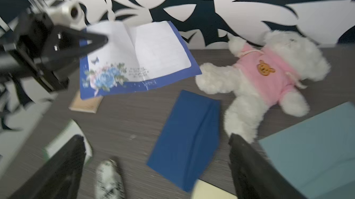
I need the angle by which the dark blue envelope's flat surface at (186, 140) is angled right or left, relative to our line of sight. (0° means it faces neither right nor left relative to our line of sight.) Left by 14°.
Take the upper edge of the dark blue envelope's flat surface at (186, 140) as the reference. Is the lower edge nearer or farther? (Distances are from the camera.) Nearer.
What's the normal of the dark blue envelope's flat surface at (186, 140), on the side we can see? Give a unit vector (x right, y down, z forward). x=-0.26, y=-0.51, z=-0.82
